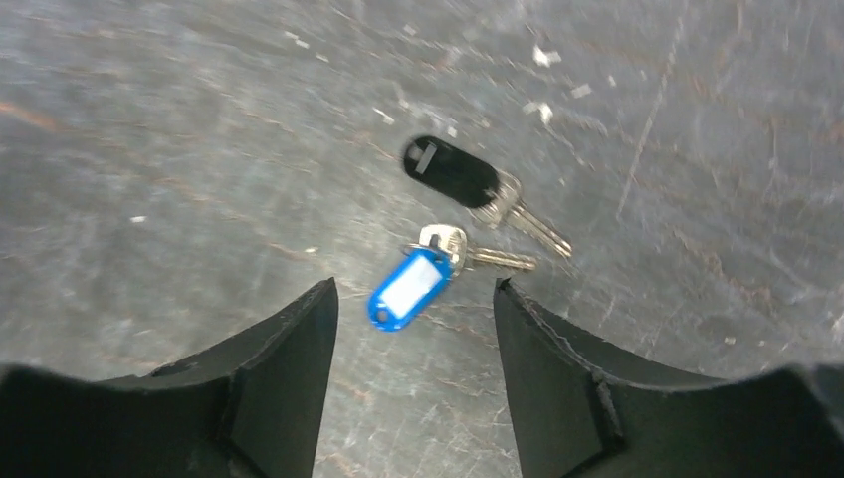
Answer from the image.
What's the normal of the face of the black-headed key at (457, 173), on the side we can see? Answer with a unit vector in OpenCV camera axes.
(-0.27, 0.02, -0.96)
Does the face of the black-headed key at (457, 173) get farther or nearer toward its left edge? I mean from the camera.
Farther
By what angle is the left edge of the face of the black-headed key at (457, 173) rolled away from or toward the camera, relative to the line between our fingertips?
Away by 16 degrees
